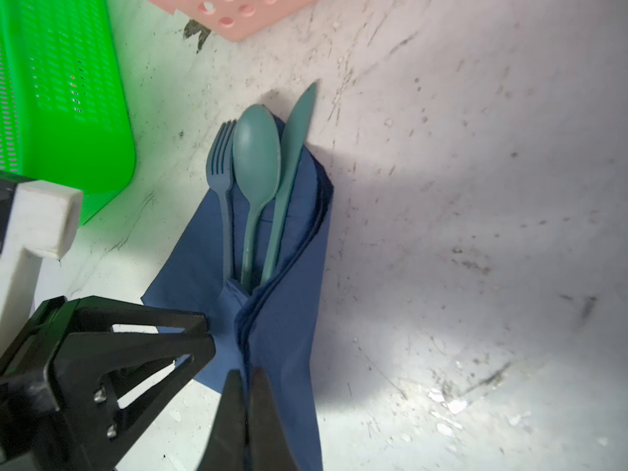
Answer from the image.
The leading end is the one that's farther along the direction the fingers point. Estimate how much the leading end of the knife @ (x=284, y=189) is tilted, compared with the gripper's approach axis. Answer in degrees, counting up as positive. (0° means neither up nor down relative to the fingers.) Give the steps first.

Ends: upper (x=305, y=81); lower (x=266, y=285)
Axis, lower to upper (right, down, forward): [0.21, -0.98, -0.04]
Fingers: [-0.24, -0.47, 0.85]
Result: 68

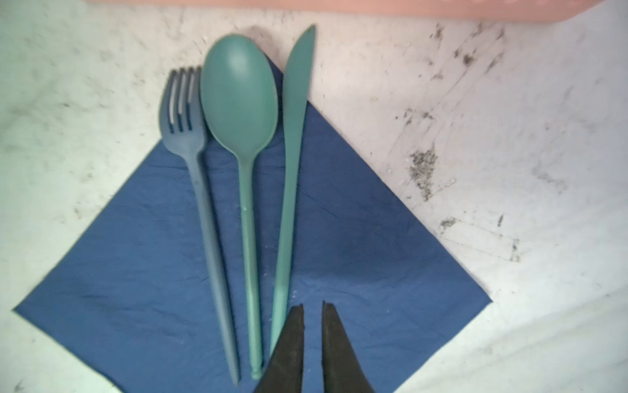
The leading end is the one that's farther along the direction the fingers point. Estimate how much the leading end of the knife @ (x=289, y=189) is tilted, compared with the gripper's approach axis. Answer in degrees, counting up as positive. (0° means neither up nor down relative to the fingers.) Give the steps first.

Ends: upper (x=301, y=23); lower (x=277, y=354)
Axis, lower to upper (right, down, forward): [0.09, -0.99, -0.10]
Fingers: [-0.03, -0.47, 0.88]
Result: 68

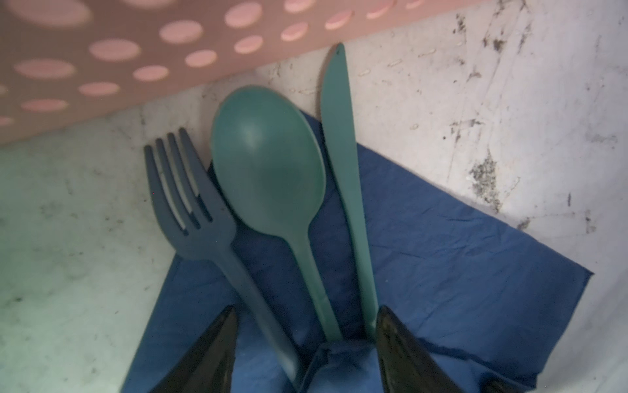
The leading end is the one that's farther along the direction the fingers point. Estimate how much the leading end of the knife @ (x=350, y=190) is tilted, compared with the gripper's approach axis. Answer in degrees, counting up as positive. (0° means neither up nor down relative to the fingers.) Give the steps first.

Ends: upper (x=323, y=49); lower (x=377, y=336)
Axis, lower to upper (right, down, forward): [-0.21, -0.97, -0.12]
Fingers: [-0.03, -0.46, 0.89]
Result: 69

